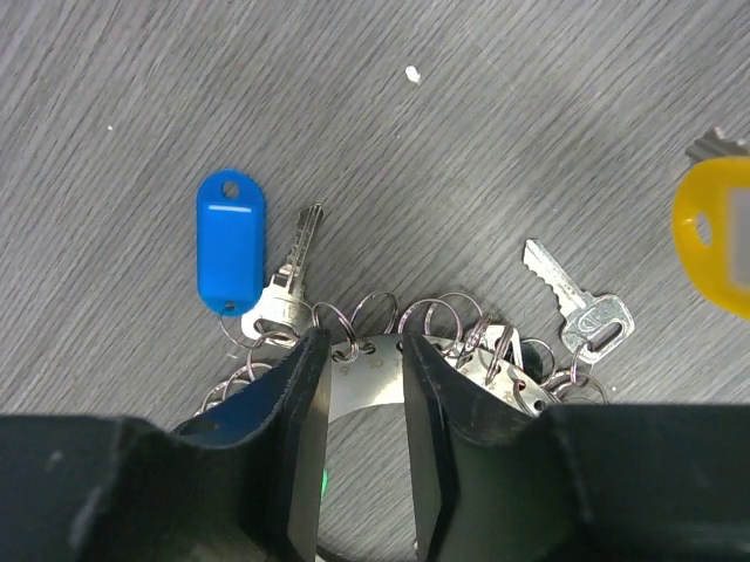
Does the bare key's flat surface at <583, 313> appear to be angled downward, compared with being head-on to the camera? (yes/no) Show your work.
Normal (right, down, forward): [0.02, 0.29, -0.96]
Result: Yes.
